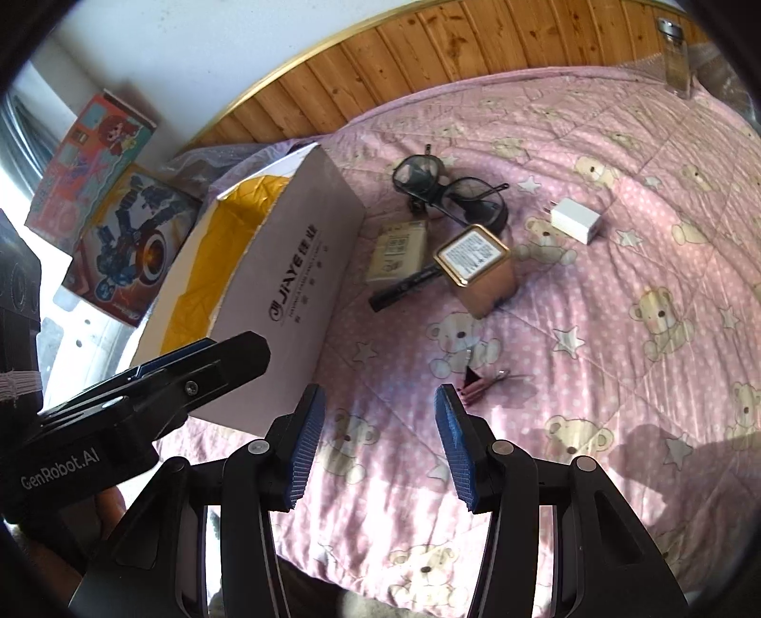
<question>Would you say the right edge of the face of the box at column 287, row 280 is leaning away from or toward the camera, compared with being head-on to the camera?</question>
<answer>away from the camera</answer>
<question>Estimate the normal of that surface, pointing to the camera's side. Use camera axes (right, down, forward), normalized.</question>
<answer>(0.88, -0.04, -0.47)</answer>
